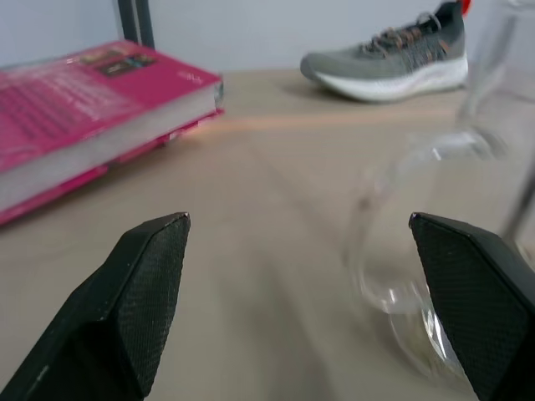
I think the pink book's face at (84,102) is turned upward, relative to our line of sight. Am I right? yes
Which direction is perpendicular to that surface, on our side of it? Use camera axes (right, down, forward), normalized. x=-0.01, y=-0.73, z=-0.68
